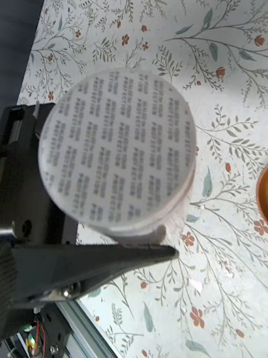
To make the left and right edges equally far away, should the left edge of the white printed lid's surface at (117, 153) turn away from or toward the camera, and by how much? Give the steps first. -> Normal (right, down, forward): [-0.10, -0.25, -0.96]
Result: turn it 9° toward the camera
